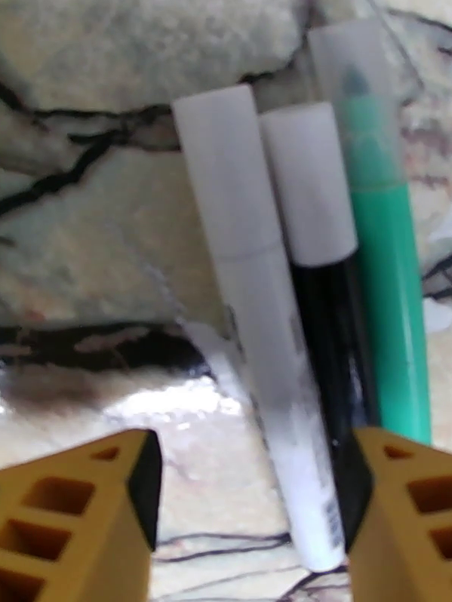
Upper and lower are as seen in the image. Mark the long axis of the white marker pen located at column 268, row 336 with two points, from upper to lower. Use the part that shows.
column 209, row 91 and column 328, row 570

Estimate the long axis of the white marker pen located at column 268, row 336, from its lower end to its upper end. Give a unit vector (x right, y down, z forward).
x=-0.24, y=-0.89, z=-0.40

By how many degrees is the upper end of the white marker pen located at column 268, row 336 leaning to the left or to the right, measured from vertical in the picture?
Left by 14°.

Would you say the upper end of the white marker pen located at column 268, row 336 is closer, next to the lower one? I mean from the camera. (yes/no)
Yes.

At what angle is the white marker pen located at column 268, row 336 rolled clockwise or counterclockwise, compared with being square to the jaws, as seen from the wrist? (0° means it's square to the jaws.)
CCW by 14°.

